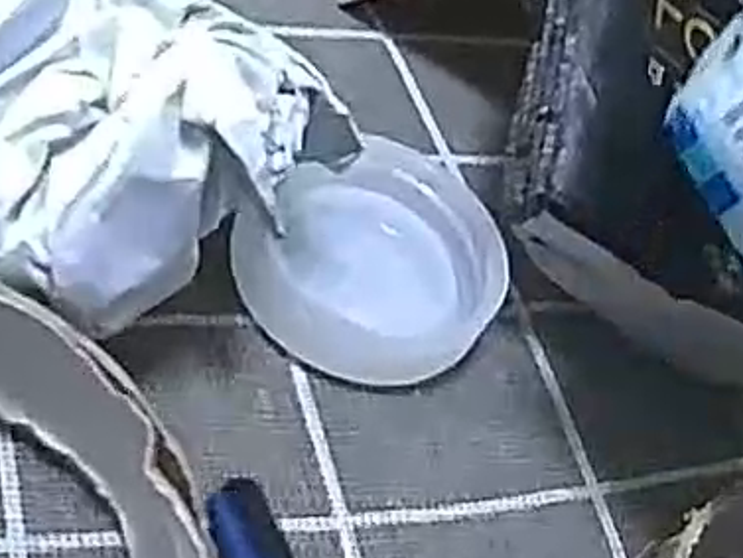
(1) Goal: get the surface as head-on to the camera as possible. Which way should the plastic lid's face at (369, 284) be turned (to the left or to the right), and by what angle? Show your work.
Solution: Normal (right, down, forward): [0.29, -0.58, -0.76]
Result: turn it left by 21 degrees
